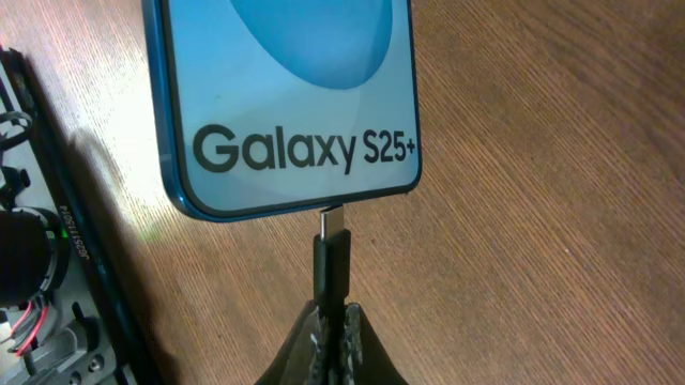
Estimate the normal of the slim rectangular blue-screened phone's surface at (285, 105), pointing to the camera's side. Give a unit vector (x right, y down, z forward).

x=0.70, y=-0.01, z=-0.71

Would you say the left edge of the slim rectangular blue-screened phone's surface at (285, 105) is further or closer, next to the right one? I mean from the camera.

closer

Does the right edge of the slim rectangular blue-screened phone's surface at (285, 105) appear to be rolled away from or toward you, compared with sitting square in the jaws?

away from me

